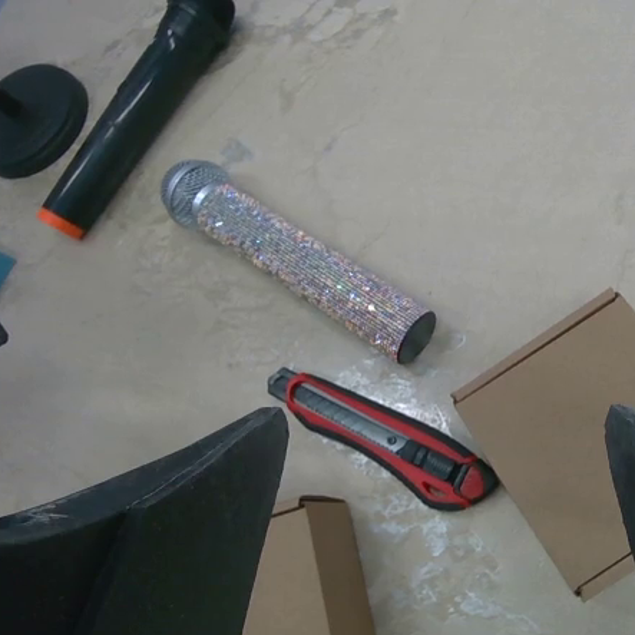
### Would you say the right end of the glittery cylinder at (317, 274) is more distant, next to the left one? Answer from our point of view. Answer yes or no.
no

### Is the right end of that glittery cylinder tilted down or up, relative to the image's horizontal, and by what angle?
33° down

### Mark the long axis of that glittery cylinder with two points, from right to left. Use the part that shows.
(426, 344) and (196, 196)

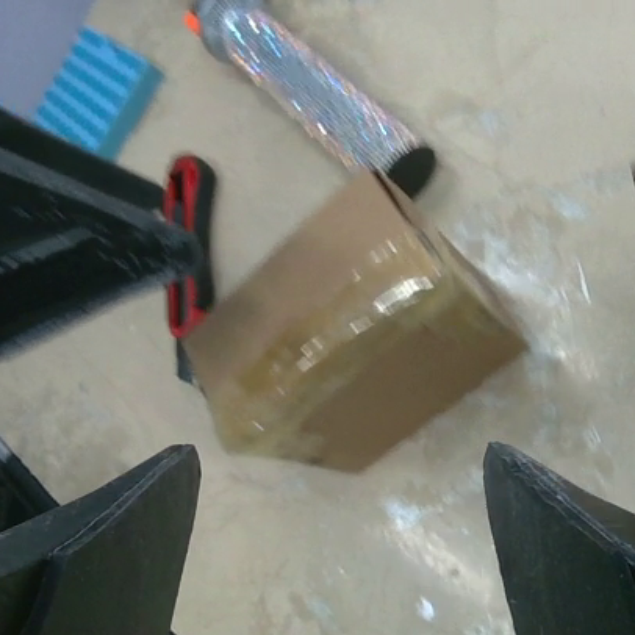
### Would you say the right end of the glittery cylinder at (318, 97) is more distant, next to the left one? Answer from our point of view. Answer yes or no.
no

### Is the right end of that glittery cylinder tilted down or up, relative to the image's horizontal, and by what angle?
38° down

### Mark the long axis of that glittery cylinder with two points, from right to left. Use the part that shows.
(426, 182) and (197, 1)

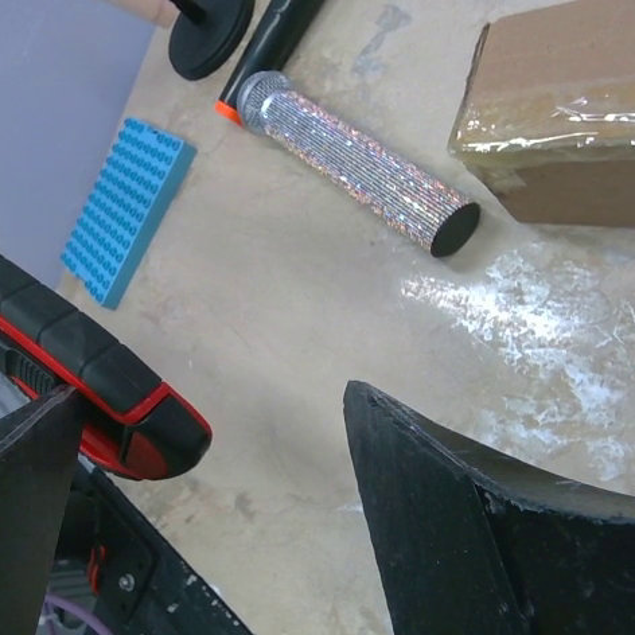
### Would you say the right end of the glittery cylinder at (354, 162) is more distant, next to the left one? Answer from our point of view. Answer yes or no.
no

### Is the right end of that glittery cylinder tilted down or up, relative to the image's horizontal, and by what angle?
34° down

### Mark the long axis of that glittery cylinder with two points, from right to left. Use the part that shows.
(467, 239) and (242, 88)

